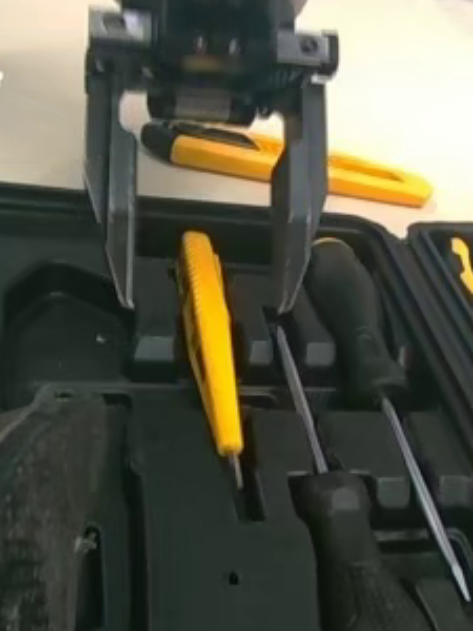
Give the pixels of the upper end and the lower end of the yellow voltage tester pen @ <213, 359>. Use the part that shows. <191, 231> and <236, 487>
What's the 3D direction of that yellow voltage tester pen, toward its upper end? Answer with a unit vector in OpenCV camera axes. x=-0.15, y=-0.70, z=0.69
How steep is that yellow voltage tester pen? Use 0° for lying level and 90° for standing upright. 8 degrees
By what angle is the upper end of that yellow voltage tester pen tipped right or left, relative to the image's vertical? left by 10 degrees
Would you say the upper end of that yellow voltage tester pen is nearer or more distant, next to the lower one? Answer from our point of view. more distant
